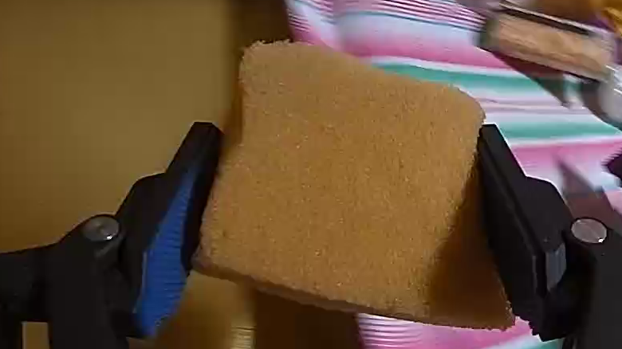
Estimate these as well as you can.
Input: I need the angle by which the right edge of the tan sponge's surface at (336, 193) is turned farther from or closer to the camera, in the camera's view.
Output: 6° farther
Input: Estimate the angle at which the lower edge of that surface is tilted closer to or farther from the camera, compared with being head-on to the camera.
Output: 16° closer
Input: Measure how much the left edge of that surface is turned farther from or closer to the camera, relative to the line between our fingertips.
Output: 6° closer
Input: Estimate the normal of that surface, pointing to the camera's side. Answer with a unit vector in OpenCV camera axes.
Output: (0.06, -0.31, -0.95)
